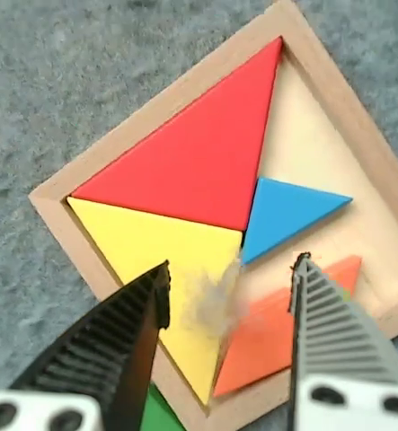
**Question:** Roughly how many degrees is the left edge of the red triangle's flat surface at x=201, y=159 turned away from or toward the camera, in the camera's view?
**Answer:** away by 5 degrees

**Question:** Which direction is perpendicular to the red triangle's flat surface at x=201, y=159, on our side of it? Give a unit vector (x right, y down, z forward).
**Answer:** x=-0.09, y=0.08, z=-0.99

